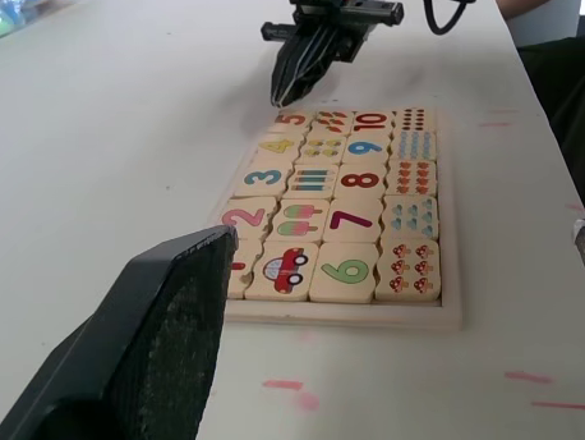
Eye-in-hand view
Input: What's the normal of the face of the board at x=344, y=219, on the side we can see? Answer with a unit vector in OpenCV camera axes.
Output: (-0.13, -0.78, -0.61)
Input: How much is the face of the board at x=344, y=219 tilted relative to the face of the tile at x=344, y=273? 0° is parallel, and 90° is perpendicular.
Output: 1 degree.
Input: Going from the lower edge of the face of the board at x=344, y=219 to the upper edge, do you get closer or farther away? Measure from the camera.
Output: Farther away.
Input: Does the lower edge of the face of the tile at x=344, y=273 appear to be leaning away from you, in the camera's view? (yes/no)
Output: No.
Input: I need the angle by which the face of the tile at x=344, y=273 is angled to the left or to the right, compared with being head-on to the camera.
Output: 6 degrees left.
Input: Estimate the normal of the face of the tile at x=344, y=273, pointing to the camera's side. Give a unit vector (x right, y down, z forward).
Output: (-0.13, -0.77, -0.62)
